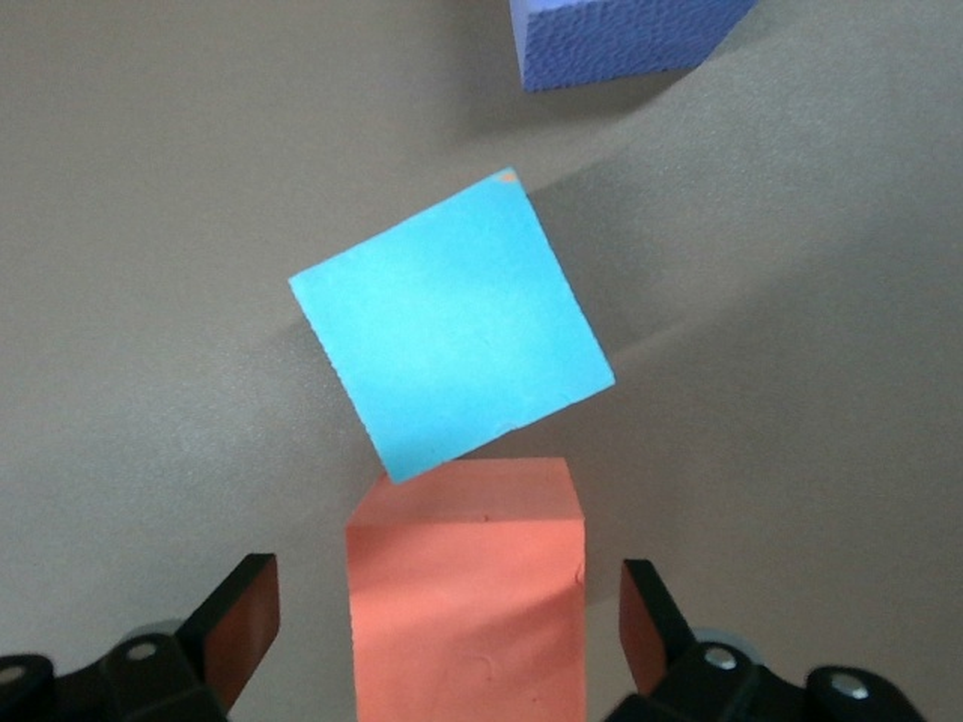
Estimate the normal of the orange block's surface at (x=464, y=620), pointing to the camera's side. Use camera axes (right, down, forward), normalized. x=-0.04, y=0.07, z=-1.00
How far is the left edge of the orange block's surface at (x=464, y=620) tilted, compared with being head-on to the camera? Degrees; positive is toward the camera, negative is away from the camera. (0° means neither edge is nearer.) -4
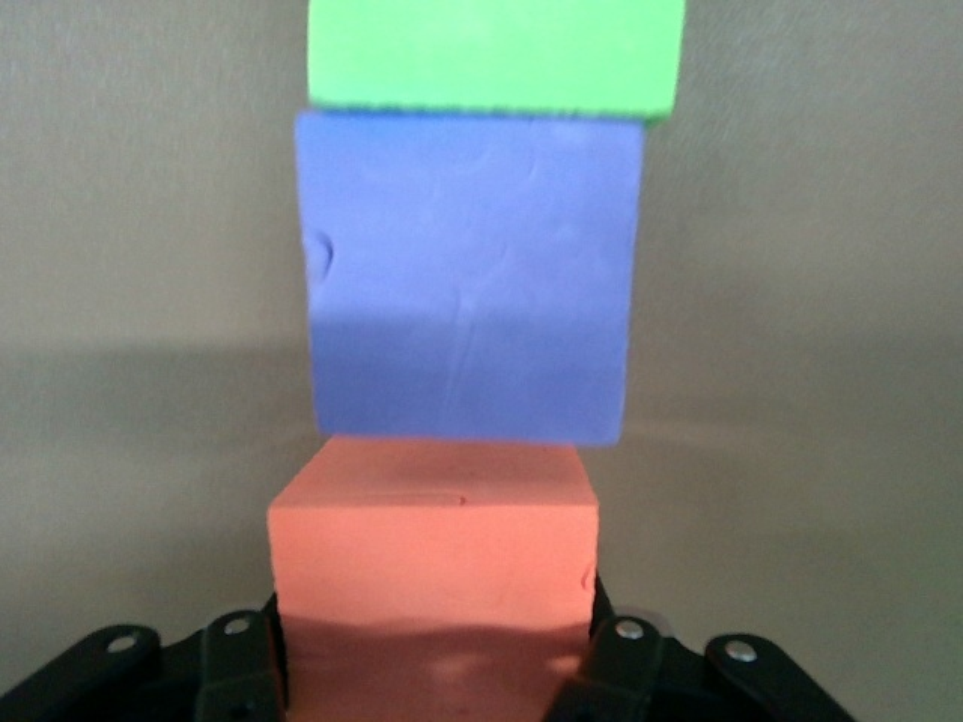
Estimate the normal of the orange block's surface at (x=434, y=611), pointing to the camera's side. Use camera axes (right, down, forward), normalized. x=-0.01, y=0.21, z=-0.98
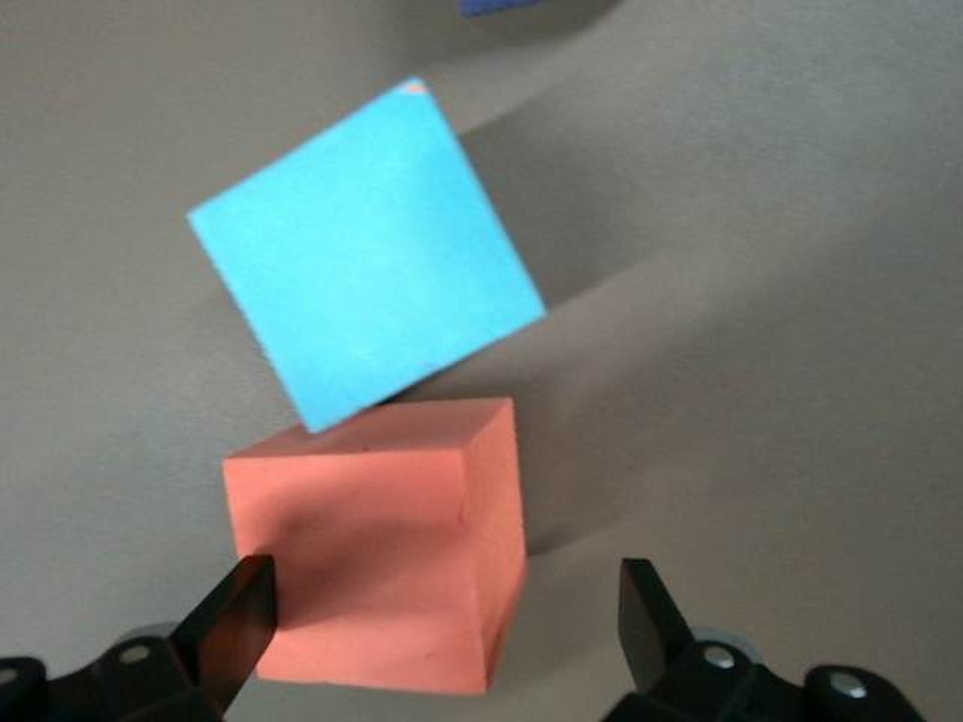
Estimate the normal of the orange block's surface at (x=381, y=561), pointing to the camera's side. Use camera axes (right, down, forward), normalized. x=-0.21, y=0.13, z=-0.97
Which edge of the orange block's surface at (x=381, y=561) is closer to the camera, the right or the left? right
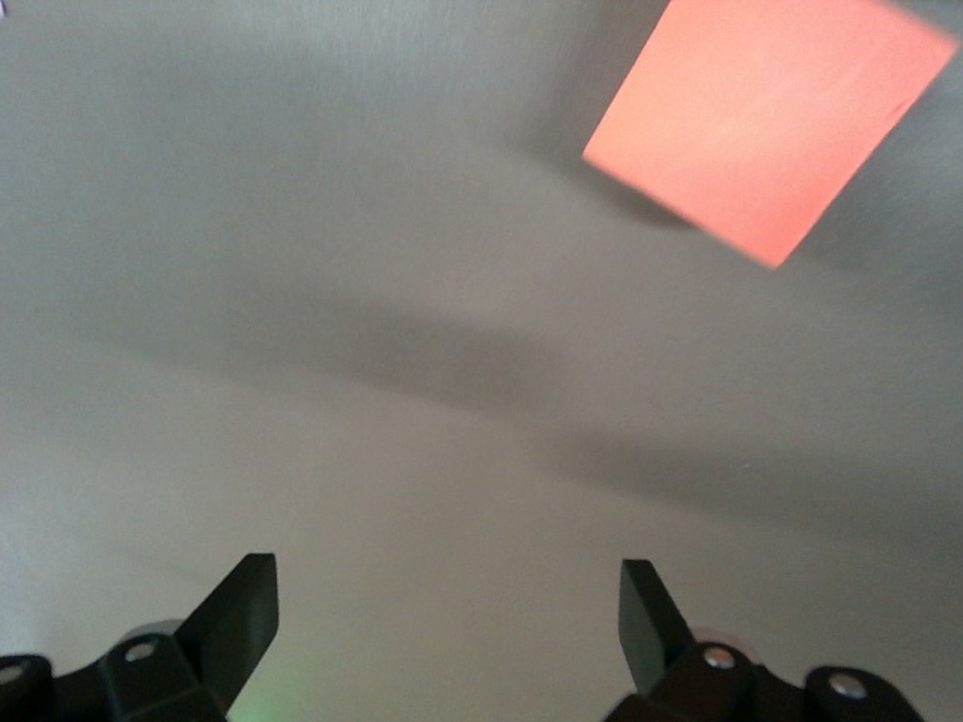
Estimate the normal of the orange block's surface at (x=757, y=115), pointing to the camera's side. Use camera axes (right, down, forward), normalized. x=-0.24, y=0.39, z=-0.89
